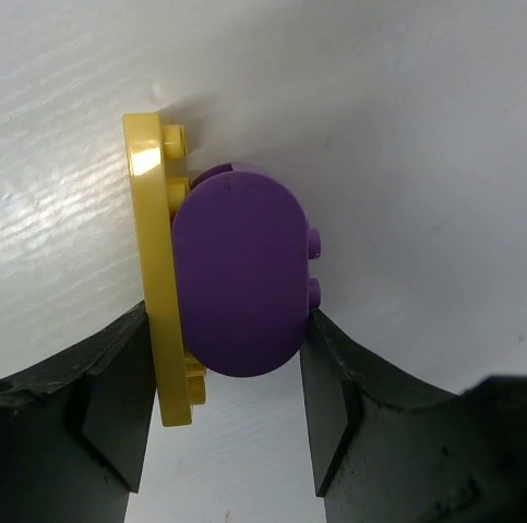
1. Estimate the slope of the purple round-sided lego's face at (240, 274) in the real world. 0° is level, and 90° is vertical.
5 deg
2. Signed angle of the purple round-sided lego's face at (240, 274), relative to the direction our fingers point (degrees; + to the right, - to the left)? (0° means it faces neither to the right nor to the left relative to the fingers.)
0
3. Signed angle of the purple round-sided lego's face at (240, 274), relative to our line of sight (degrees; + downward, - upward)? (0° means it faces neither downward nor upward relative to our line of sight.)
16
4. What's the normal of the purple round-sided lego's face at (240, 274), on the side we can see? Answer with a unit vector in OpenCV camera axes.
x=0.03, y=0.25, z=-0.97
